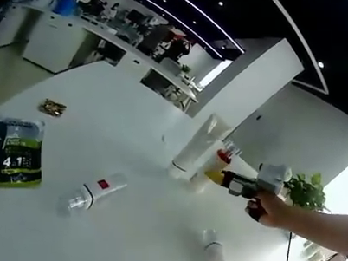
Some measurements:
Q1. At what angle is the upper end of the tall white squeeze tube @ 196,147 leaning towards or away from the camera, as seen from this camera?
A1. Towards by 15 degrees.

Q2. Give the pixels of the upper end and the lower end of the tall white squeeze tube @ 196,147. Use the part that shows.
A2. 221,120 and 171,175

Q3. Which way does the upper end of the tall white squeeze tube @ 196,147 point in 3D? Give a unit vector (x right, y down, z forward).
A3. x=0.61, y=-0.75, z=-0.26

